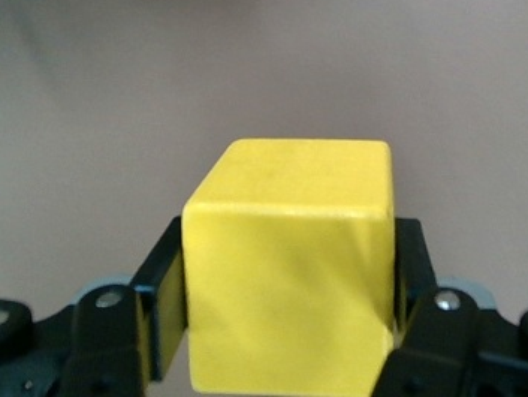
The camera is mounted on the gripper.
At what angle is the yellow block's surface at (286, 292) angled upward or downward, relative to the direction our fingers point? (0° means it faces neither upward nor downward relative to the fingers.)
0°
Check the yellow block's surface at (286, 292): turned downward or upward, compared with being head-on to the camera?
Down
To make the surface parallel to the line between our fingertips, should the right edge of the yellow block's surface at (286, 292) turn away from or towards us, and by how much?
Turn it 4° away from us
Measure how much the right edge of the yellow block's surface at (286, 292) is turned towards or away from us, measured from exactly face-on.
9° towards
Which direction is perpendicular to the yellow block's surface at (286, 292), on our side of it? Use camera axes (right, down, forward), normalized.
[-0.18, 0.38, -0.91]
